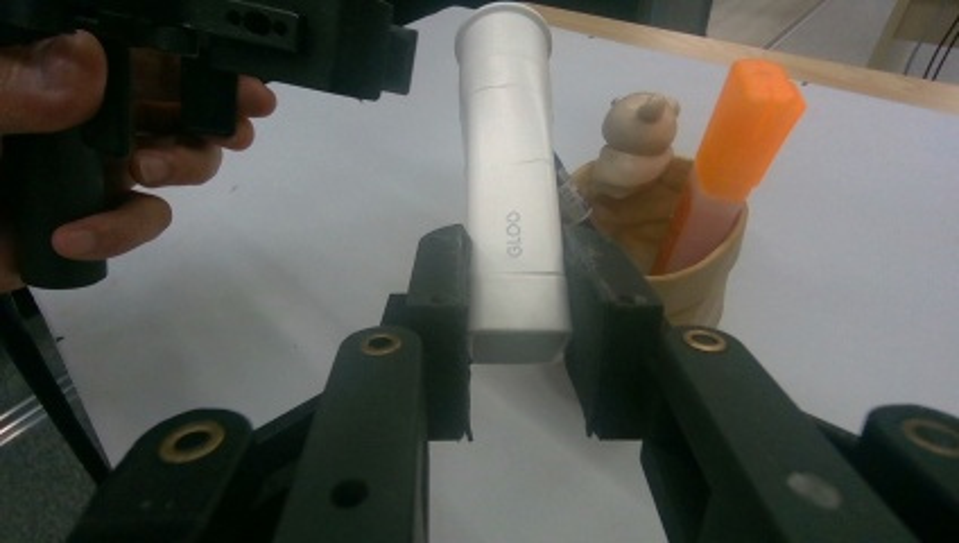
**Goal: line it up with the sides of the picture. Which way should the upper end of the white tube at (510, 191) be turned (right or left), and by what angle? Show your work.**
Ends: upper (500, 3); lower (518, 362)
Result: Turn it 3 degrees right

